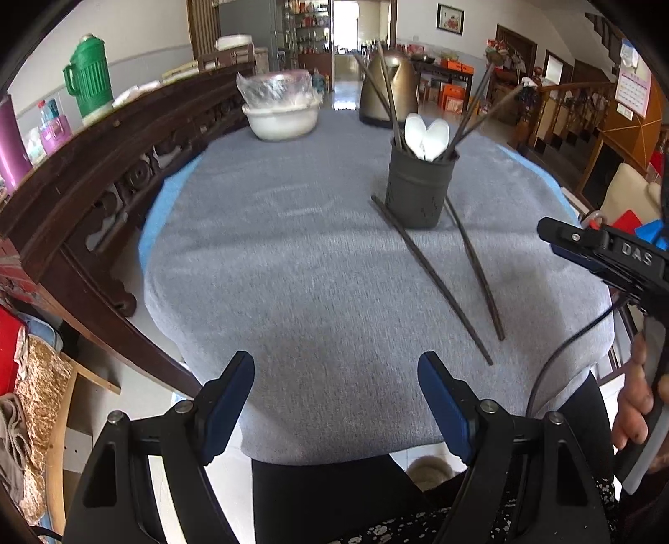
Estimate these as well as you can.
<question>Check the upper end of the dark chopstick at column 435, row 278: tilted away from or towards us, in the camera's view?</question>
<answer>Away from us.</answer>
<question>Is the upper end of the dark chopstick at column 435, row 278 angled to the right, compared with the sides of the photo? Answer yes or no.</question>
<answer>No.</answer>
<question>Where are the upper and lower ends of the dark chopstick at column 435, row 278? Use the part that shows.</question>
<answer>column 371, row 195 and column 491, row 365</answer>
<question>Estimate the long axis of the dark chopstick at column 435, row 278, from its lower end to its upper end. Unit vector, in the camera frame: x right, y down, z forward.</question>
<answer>[-0.38, -0.74, 0.55]</answer>
